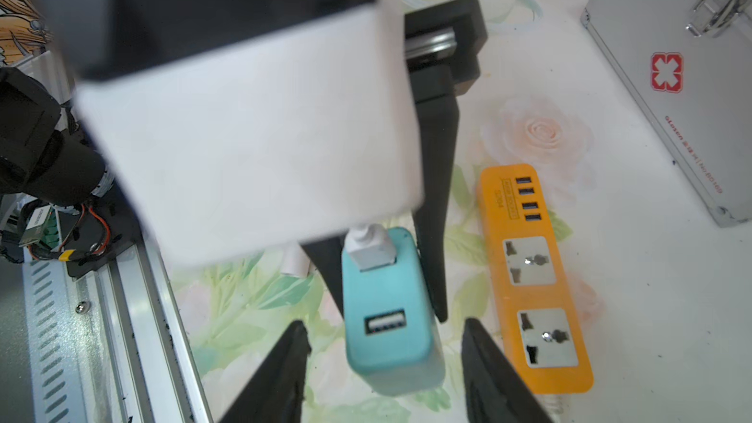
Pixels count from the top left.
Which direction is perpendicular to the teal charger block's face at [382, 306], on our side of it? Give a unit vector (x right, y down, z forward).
(-0.18, -0.47, -0.87)
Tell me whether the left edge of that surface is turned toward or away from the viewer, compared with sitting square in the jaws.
Away
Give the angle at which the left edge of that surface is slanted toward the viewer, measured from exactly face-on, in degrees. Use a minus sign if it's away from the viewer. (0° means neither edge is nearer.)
-10
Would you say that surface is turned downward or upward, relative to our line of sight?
Up
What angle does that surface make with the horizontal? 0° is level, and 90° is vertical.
10°
